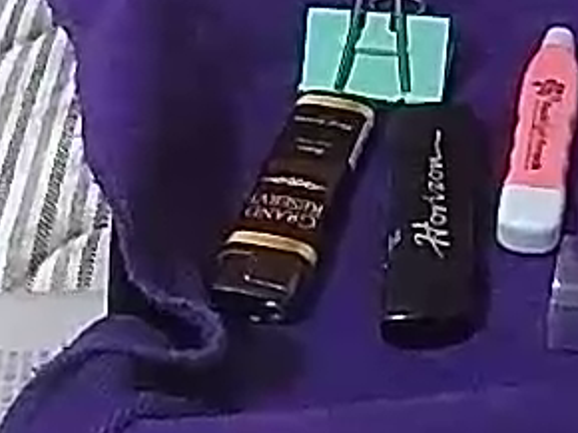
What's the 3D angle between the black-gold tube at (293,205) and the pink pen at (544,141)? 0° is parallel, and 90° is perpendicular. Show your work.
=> Ends: lower (249,320); upper (340,90)
Axis, upper to lower (right, down, forward): x=-0.27, y=0.69, z=-0.67
Other ends: upper (561,26); lower (526,256)
Other axis, lower to upper: x=0.23, y=-0.69, z=0.68
Result: 2°
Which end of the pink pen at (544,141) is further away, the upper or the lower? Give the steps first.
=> Ends: upper (561,26); lower (526,256)
Axis, lower to upper (right, down, forward): x=0.23, y=-0.69, z=0.68
Result: upper
